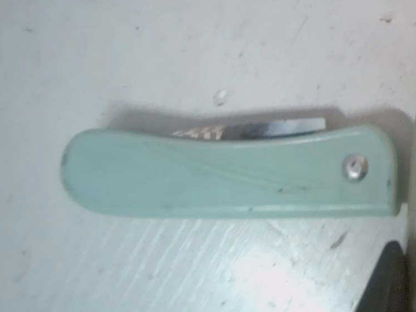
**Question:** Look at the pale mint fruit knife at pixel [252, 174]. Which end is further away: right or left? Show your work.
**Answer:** Ends: right [398, 169]; left [57, 181]
Axis, left to right (right, down, forward): (0.84, 0.02, -0.54)
Result: left

